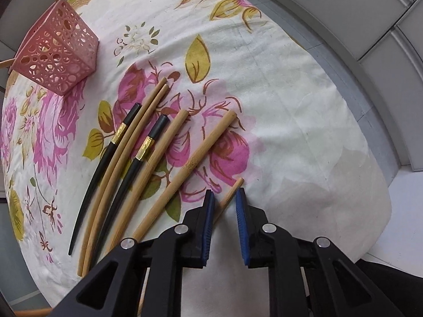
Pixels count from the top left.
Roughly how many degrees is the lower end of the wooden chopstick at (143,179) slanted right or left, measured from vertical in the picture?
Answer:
28° left
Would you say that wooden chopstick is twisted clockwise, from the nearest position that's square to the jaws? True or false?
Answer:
True
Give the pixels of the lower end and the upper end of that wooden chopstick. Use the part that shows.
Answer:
(109,252) and (185,109)
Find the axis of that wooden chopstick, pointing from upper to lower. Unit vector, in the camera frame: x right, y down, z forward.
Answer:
x=-0.52, y=0.85, z=-0.04
